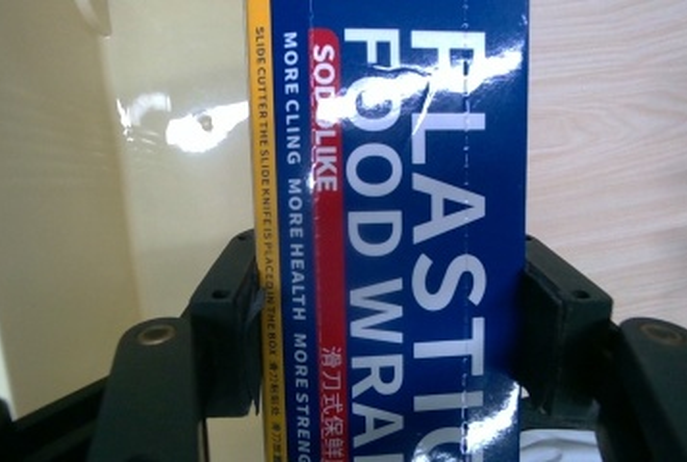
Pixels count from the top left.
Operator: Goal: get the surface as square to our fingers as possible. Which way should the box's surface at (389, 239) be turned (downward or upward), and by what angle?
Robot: Turn it 13 degrees downward.
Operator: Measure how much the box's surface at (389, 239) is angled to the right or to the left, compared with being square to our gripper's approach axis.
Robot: 3 degrees to the right.
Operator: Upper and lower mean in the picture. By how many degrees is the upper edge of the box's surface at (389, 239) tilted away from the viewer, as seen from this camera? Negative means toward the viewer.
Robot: -6
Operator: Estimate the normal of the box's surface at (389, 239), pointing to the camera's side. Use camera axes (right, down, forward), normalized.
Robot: (0.07, 0.09, -0.99)
